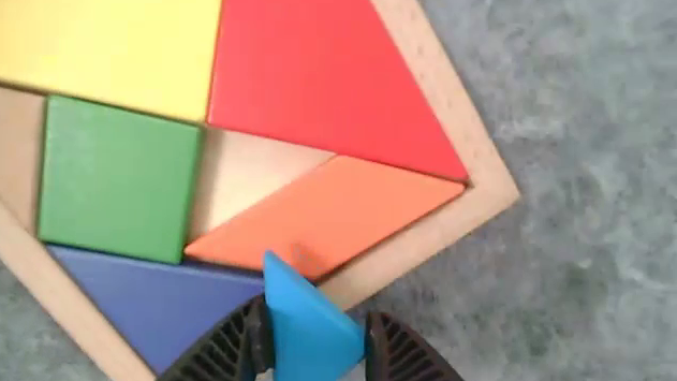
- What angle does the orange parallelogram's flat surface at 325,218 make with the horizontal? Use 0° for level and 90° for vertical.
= 2 degrees
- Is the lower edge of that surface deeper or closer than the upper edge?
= Deeper
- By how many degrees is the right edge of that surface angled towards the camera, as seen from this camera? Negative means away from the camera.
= -2
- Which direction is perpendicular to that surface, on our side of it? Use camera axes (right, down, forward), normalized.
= x=0.05, y=0.13, z=-0.99
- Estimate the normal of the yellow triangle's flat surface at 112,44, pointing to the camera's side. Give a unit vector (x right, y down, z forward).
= x=0.07, y=0.15, z=-0.99
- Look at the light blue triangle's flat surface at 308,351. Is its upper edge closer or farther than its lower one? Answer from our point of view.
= Closer
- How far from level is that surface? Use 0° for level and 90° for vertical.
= 18 degrees
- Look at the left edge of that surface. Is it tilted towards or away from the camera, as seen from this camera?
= Away
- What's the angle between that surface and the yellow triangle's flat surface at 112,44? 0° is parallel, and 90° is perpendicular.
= 18 degrees
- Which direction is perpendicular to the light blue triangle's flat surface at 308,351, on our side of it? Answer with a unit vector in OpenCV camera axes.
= x=-0.23, y=0.19, z=-0.95
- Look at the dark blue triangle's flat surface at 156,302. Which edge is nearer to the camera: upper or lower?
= Upper
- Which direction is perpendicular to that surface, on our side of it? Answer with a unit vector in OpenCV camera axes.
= x=0.08, y=0.13, z=-0.99
